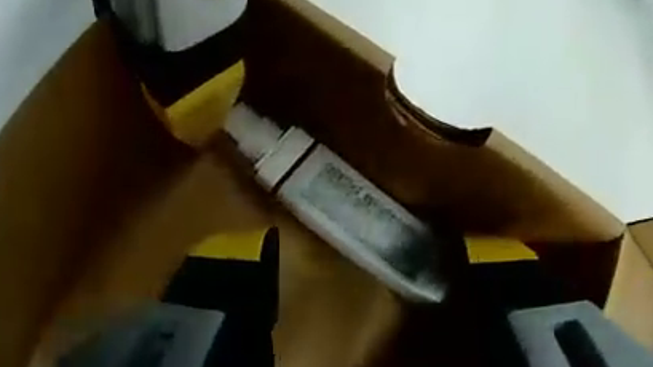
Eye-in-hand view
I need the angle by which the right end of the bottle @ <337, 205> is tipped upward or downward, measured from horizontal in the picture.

40 degrees down

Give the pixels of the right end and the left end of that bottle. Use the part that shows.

<449, 290> and <233, 109>

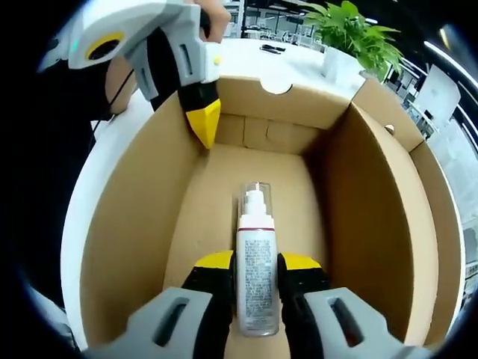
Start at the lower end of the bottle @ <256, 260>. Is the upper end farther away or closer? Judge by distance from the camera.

farther away

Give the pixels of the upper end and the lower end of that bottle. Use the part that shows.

<255, 182> and <257, 336>

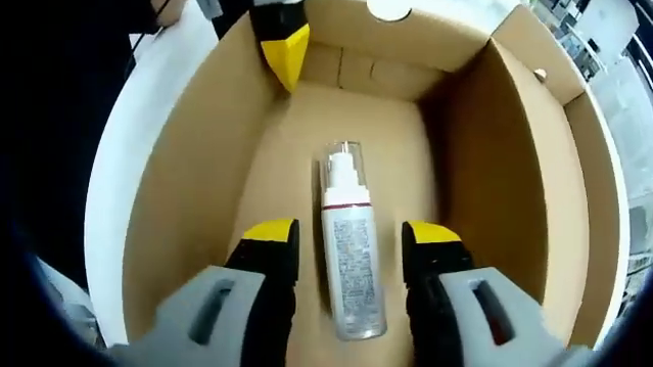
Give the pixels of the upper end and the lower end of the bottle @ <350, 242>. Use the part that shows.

<339, 142> and <361, 339>

